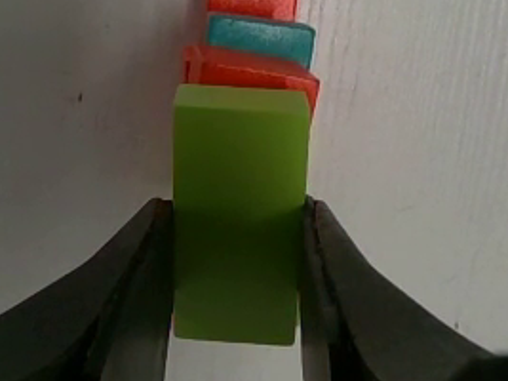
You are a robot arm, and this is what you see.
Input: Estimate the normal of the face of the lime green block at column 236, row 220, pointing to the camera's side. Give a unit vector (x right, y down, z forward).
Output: x=0.01, y=0.42, z=-0.91
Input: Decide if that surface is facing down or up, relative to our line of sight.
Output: down
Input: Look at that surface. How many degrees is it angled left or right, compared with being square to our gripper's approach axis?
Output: 2 degrees right
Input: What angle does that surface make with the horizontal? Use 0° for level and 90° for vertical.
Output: 9 degrees
